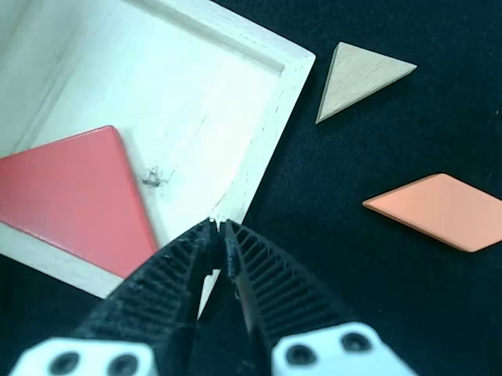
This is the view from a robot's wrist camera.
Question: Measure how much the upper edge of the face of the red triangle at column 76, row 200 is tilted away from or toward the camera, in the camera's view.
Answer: 0 degrees

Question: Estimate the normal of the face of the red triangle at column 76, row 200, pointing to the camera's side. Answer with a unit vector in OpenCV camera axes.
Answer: x=0.09, y=-0.03, z=-1.00

